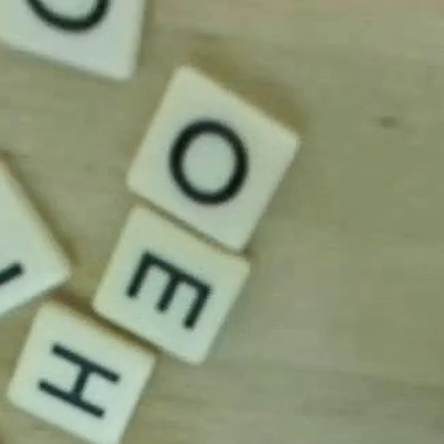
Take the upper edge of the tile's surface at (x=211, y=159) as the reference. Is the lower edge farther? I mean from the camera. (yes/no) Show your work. Normal (right, down, forward): [-0.23, 0.27, -0.93]
Result: yes
